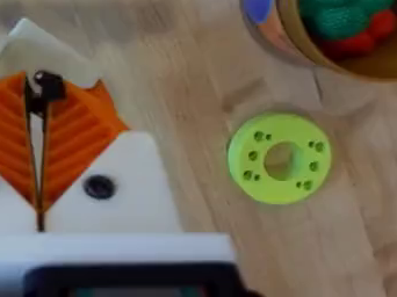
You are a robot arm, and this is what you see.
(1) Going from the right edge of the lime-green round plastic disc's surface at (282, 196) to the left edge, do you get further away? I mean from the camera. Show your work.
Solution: Normal (right, down, forward): x=0.35, y=0.28, z=-0.89
Result: No
